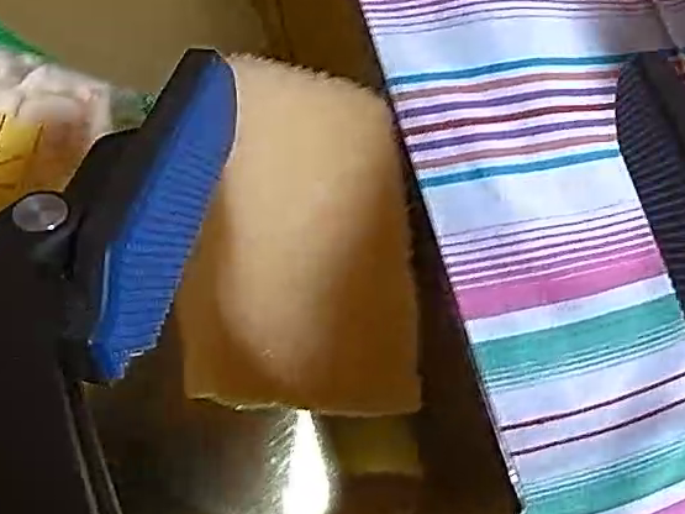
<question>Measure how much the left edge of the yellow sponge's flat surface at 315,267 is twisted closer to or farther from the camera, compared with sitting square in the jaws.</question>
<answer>closer by 19°</answer>
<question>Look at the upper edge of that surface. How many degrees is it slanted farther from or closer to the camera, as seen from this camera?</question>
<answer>farther by 6°</answer>
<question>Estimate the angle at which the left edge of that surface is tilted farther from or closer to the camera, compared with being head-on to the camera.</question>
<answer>closer by 12°</answer>
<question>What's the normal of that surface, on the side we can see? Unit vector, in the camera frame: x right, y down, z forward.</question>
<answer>[0.24, -0.12, -0.96]</answer>
